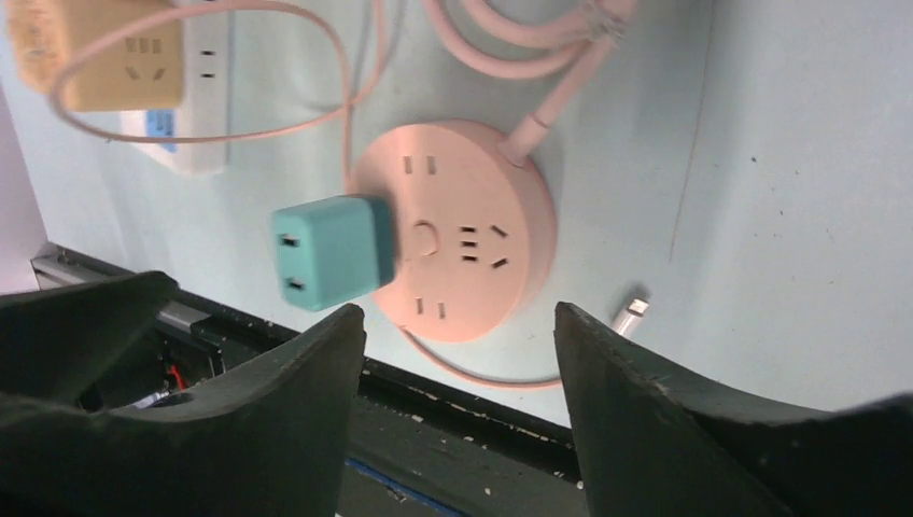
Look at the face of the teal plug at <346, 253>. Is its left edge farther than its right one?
no
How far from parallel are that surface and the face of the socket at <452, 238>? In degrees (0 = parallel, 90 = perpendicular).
83 deg
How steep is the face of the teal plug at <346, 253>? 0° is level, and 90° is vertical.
83 deg
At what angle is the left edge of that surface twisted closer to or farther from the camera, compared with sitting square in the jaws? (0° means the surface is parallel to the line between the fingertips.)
50 deg closer
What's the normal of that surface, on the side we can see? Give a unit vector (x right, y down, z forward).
(0.76, 0.09, -0.64)
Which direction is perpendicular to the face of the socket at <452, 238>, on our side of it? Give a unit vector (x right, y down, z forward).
(-0.54, 0.27, -0.80)
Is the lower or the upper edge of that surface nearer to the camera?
upper
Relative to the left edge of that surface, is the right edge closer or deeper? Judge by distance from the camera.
closer
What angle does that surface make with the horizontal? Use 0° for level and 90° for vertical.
0 deg
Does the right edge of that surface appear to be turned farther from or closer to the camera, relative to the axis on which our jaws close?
closer
